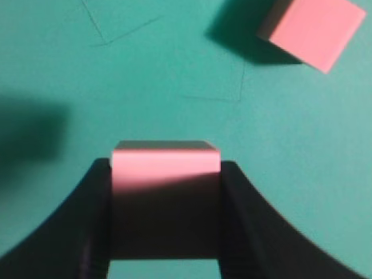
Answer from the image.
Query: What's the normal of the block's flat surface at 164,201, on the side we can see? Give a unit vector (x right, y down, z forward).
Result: (0.07, 0.11, -0.99)
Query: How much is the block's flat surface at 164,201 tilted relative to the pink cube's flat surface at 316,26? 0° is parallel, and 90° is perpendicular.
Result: 14 degrees
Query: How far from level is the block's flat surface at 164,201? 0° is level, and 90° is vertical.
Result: 15 degrees
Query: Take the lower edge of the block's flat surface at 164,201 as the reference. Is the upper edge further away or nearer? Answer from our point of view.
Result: Nearer
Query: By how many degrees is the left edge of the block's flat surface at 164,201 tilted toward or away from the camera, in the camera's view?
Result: Toward the camera by 1 degree
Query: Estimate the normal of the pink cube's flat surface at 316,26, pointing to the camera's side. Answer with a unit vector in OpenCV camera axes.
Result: (0.02, 0.34, -0.94)
